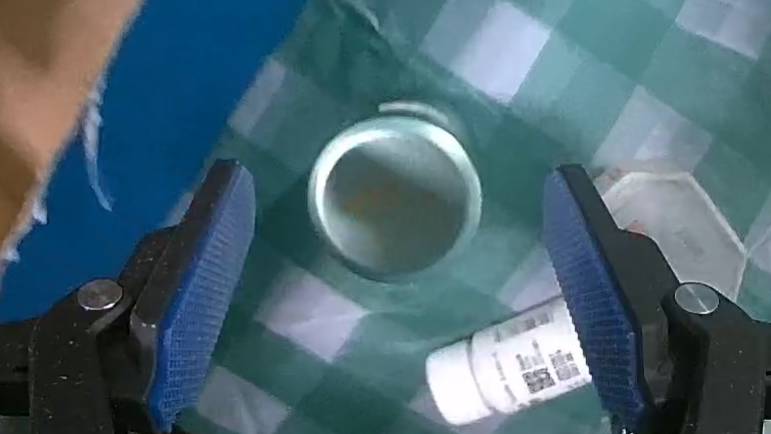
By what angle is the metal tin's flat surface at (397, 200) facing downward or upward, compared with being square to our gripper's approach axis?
18 degrees upward
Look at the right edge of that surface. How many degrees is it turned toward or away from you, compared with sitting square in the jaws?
8 degrees toward me
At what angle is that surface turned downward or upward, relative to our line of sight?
13 degrees downward
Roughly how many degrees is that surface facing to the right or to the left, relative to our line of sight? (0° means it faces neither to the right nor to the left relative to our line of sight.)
7 degrees to the left
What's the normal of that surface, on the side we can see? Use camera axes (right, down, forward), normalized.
[-0.14, 0.25, -0.96]
